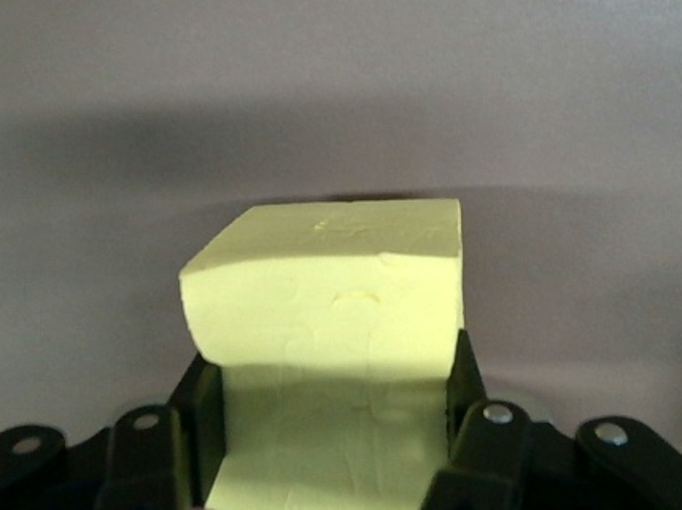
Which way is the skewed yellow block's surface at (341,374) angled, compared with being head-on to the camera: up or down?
Down.
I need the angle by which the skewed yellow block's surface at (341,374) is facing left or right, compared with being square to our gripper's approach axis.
Left by 5°.
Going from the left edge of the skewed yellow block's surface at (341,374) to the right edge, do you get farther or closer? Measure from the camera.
Closer.
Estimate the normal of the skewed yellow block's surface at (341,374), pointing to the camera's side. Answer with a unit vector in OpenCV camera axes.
[-0.13, 0.29, -0.95]
